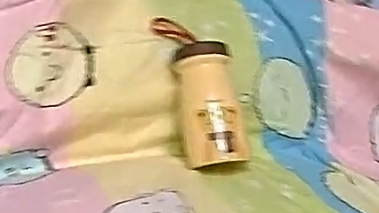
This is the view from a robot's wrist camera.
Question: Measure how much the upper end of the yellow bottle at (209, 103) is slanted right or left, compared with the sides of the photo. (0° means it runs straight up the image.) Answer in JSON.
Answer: {"direction": "left", "degrees": 9}

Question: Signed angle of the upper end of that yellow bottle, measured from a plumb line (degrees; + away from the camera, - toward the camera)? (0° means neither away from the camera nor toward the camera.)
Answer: 34

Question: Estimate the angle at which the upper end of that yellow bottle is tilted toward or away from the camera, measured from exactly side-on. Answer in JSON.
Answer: {"direction": "away", "degrees": 16}

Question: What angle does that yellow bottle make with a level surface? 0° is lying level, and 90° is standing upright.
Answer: 54°

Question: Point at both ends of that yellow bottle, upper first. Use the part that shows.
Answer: (198, 40) and (218, 166)

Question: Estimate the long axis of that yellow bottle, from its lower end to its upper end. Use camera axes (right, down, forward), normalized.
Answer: (-0.13, -0.95, 0.28)

